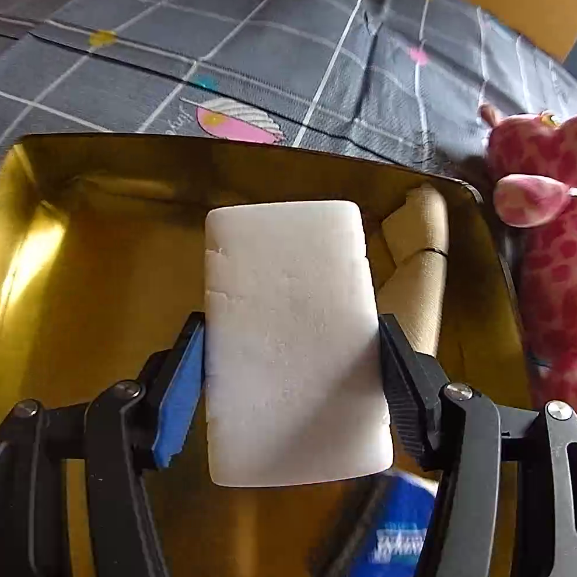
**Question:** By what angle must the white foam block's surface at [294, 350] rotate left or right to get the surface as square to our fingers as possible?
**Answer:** 0°

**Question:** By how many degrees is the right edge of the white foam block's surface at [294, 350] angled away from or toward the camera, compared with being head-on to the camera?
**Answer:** 1° away

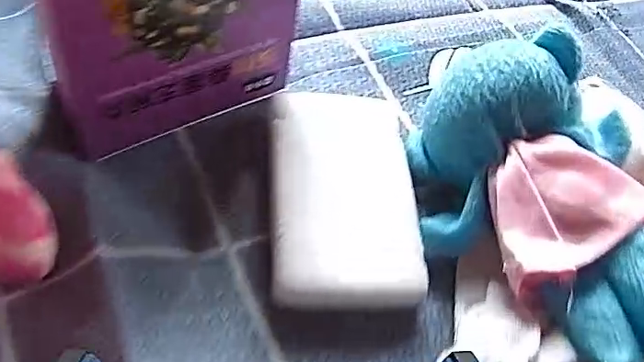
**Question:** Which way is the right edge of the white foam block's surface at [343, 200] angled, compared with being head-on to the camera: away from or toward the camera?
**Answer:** away

